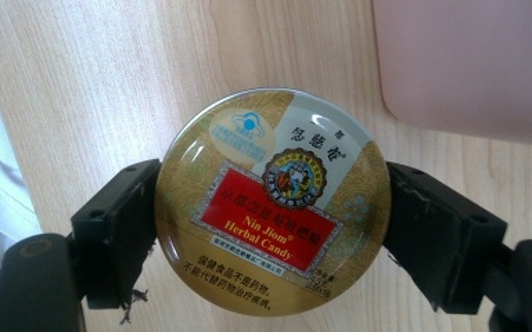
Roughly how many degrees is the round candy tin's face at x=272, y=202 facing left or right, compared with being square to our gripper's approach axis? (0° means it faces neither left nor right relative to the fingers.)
1° left
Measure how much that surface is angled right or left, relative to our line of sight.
6° right
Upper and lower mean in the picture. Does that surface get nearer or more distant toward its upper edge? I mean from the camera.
nearer
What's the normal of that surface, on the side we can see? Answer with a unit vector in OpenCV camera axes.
[0.09, 0.18, -0.98]
